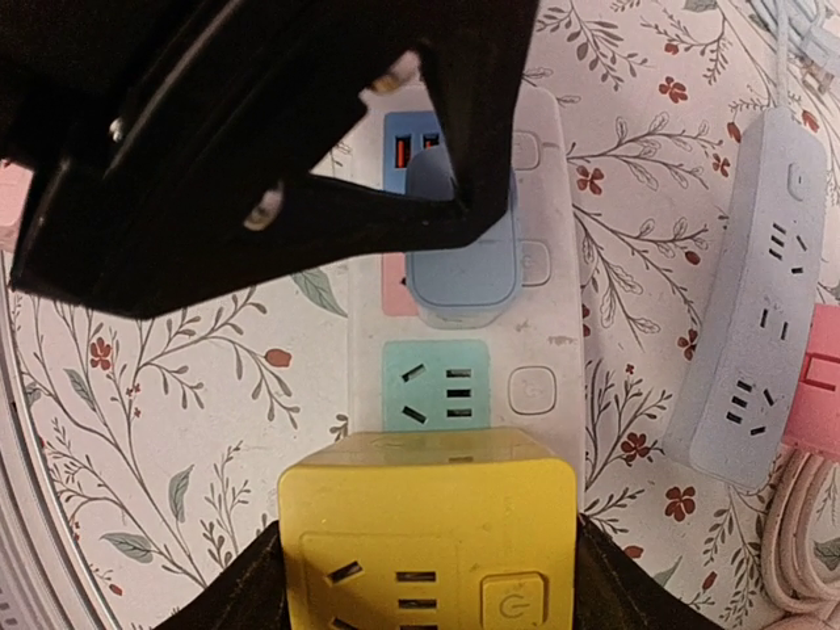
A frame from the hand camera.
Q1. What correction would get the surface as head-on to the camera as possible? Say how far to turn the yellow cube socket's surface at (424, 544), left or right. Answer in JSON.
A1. {"turn": "right", "degrees": 4}

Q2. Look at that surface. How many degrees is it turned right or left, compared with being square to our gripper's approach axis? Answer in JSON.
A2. {"direction": "left", "degrees": 4}

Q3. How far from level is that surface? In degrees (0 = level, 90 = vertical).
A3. 2°

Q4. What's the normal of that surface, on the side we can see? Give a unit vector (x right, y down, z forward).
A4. (-0.07, -0.13, -0.99)

